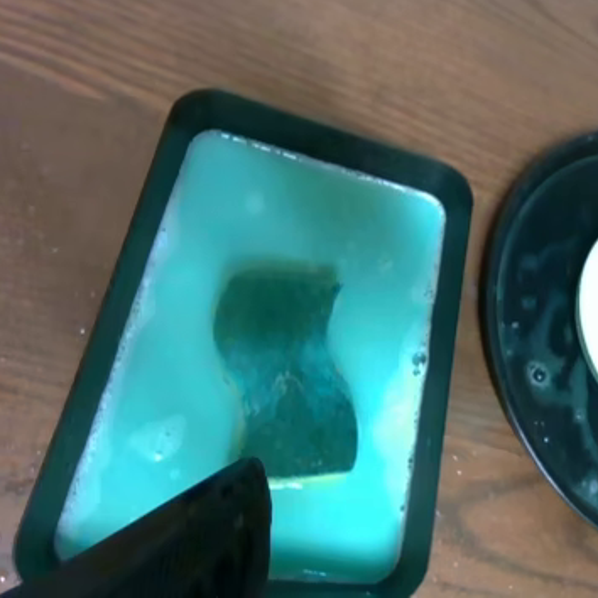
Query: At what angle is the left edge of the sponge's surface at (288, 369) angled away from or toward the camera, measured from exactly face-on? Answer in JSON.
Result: {"direction": "toward", "degrees": 4}
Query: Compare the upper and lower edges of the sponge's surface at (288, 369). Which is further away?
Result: upper
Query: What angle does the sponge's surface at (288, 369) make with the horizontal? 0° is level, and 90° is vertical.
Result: 1°
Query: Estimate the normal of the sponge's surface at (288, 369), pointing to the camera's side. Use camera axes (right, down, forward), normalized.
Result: (0.09, -0.28, -0.96)
